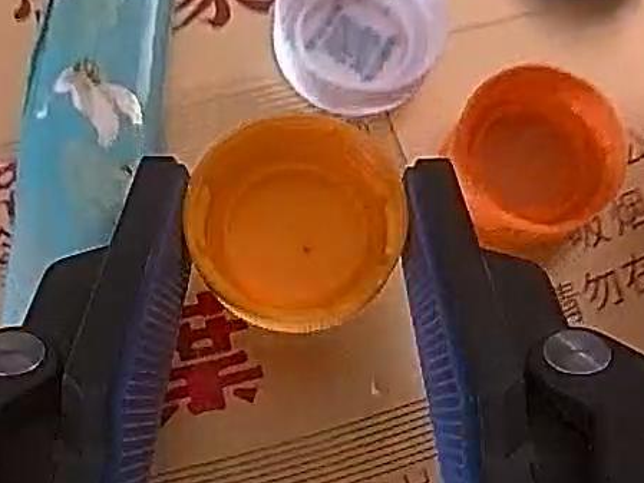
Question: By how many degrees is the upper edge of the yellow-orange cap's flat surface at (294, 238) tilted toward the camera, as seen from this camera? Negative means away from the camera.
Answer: -1

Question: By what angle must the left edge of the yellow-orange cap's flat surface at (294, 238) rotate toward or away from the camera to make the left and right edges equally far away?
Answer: Turn it away from the camera by 6 degrees.

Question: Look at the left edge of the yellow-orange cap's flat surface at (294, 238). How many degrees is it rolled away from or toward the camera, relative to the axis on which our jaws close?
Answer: Toward by 6 degrees.

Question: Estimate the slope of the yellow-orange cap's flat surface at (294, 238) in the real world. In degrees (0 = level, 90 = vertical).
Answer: 18 degrees.

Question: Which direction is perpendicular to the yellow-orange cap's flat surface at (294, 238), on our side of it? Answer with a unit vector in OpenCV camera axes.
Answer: x=0.13, y=-0.01, z=-0.99

